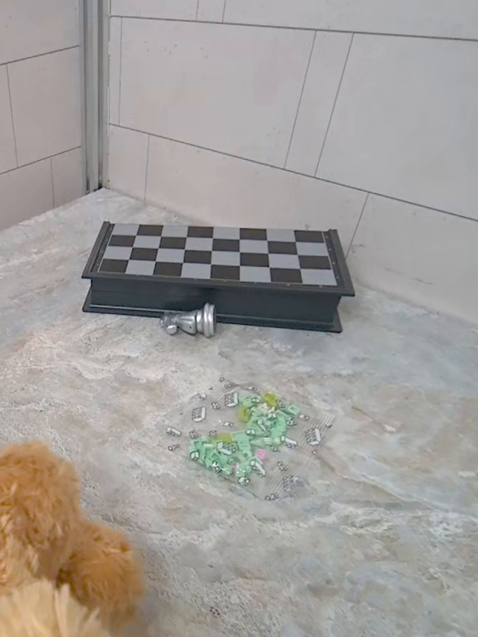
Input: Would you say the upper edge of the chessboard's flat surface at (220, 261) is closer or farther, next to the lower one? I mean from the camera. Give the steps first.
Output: Normal (right, down, forward): [0.14, -0.83, -0.54]
Result: farther
